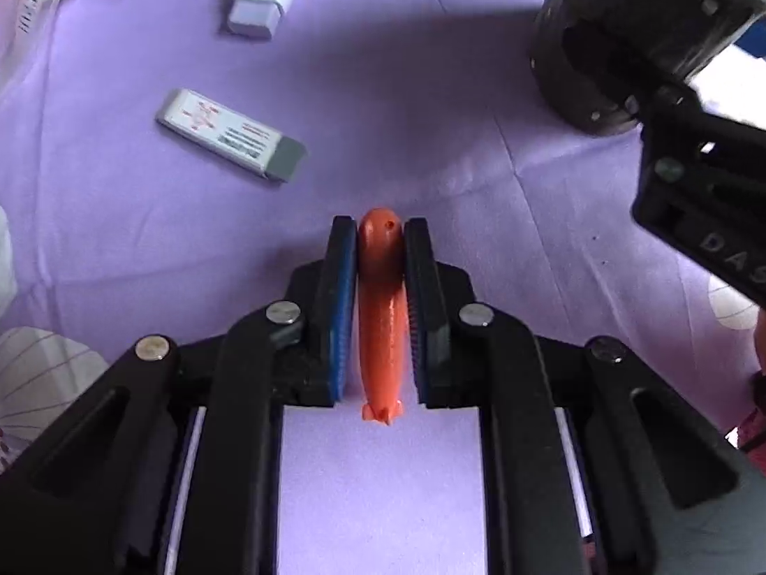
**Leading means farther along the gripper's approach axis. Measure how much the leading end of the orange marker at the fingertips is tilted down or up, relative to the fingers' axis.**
Up by 71°.

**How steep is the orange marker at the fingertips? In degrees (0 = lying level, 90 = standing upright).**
20°.

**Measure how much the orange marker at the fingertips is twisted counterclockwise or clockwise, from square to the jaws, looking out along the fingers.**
0°.

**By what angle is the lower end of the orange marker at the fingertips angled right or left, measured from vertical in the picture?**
0°.

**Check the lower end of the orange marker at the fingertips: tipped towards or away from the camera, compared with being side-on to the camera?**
Away from the camera.

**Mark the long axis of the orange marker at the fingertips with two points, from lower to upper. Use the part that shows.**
(382, 424) and (381, 208)

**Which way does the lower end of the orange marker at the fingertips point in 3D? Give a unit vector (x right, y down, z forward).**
x=0.00, y=0.95, z=0.31

